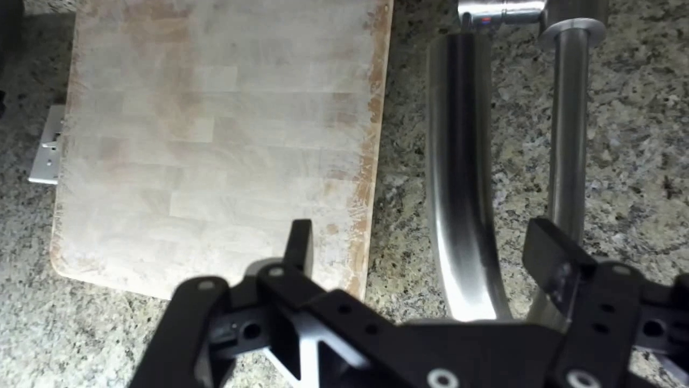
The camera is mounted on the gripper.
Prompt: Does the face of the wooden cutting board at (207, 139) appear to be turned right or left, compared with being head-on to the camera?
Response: left

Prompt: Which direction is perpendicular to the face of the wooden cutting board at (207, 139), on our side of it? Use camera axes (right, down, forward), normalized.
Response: [-0.33, -0.05, -0.94]

